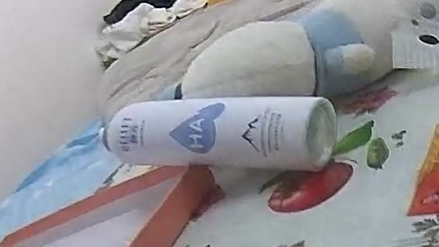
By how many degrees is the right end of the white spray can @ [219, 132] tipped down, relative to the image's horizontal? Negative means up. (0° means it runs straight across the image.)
0
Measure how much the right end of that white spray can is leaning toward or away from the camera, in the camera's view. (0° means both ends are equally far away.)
36 degrees toward the camera
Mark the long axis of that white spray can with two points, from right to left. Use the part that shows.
[335, 135] and [103, 136]
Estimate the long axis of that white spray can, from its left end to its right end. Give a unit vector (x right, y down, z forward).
x=0.82, y=0.02, z=-0.57
